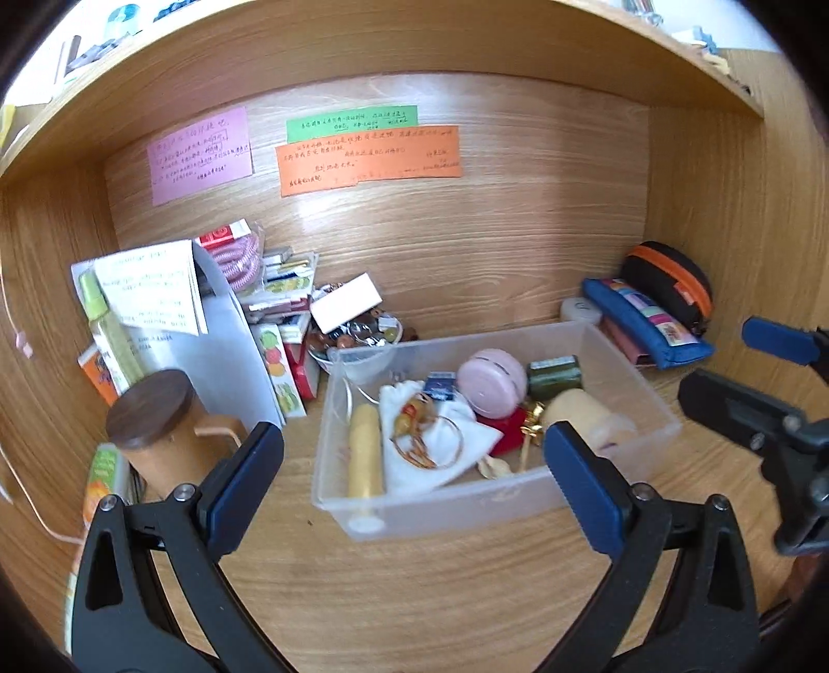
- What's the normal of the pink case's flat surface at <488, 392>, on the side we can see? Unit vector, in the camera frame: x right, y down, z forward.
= [-0.68, 0.43, -0.59]
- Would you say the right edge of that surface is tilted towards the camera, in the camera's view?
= Yes
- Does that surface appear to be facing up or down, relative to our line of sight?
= Down
